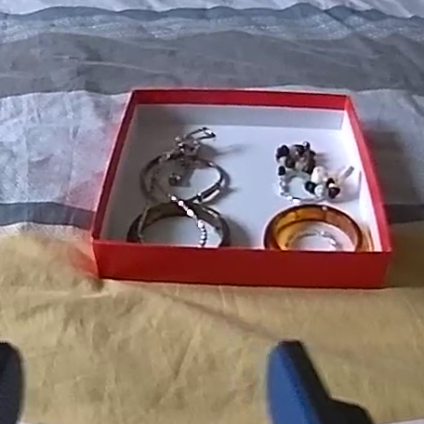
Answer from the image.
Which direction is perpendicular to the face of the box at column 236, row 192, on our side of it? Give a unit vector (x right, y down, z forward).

(0.03, -0.74, -0.68)

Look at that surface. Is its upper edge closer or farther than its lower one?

farther

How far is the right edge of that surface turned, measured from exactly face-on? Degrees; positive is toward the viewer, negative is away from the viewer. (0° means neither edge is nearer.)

-5

